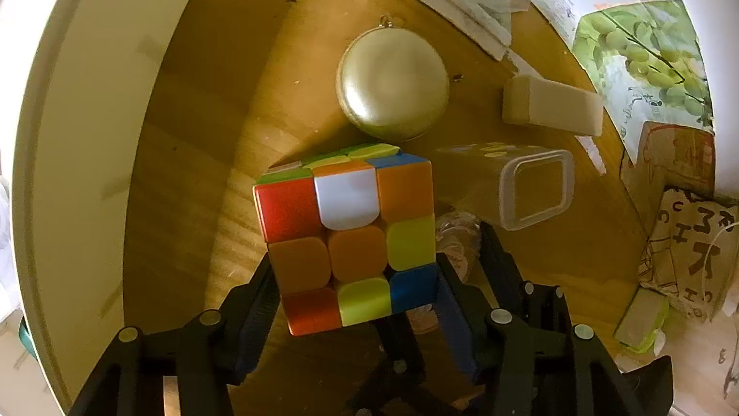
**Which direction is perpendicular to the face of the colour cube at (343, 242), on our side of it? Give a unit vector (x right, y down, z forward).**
(0.22, 0.19, -0.96)

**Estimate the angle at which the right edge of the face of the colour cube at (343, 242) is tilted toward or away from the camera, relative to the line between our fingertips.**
9° away

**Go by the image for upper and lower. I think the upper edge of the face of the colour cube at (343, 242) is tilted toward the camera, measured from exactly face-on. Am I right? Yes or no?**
Yes

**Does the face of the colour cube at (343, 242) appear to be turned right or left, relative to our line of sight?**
Right

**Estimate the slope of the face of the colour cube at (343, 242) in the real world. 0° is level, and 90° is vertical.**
5°

